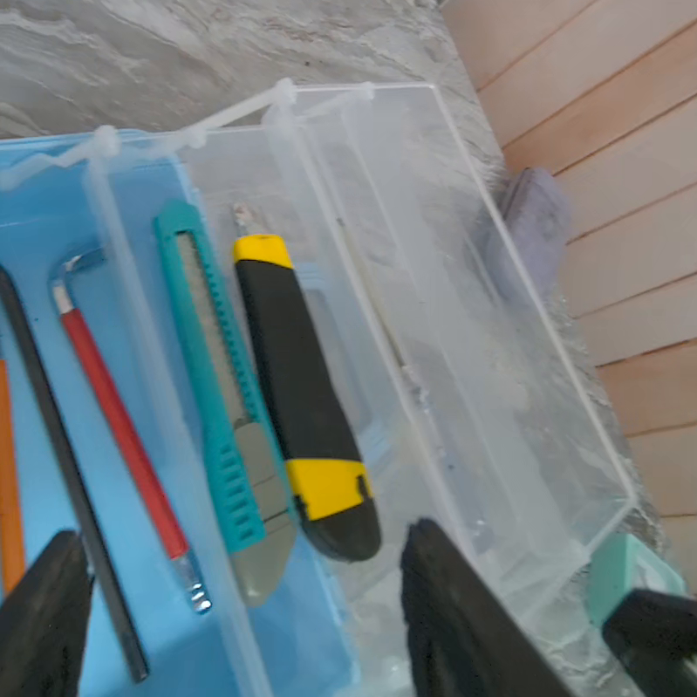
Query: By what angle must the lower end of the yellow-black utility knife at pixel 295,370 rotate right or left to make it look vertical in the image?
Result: Turn it 17 degrees left
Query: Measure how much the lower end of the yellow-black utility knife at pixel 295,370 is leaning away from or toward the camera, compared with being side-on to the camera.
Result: 8 degrees toward
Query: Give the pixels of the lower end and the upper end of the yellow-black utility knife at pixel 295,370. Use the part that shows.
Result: 354,563 and 243,202
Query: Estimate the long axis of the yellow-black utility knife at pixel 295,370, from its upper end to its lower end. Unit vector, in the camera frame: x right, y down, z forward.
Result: [0.33, 0.93, -0.14]
